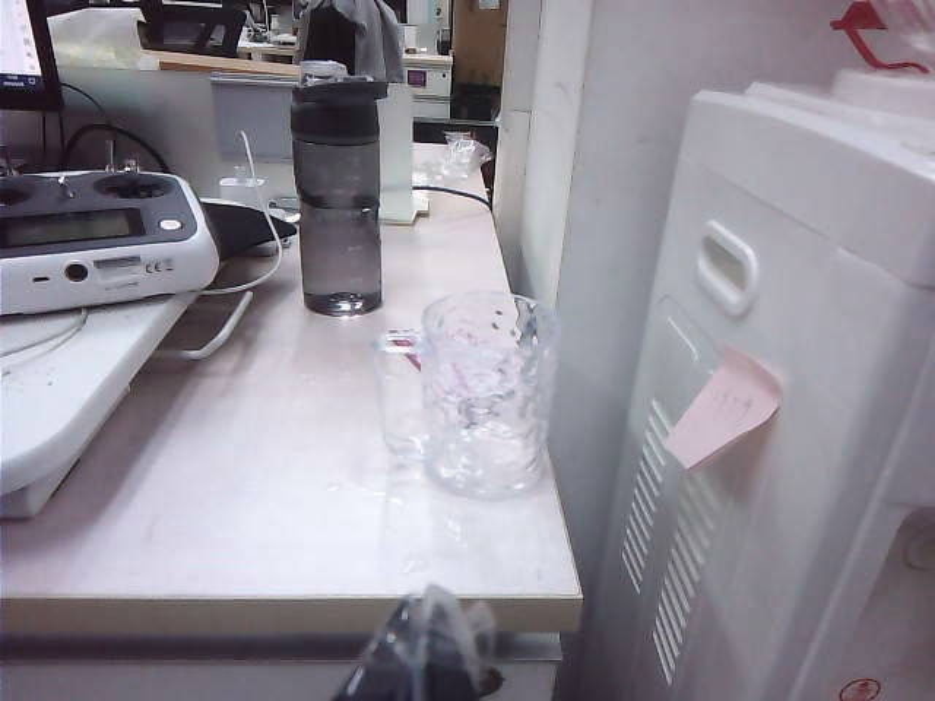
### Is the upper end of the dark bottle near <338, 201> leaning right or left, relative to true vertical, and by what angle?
0 degrees

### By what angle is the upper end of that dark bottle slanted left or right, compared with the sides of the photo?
2 degrees left

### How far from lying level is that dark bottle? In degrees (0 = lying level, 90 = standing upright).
89 degrees

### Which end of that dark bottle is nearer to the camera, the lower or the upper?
upper

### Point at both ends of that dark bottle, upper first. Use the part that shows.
<333, 76> and <343, 316>

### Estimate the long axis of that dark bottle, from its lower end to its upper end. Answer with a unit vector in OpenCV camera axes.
x=0.05, y=-0.90, z=-0.44

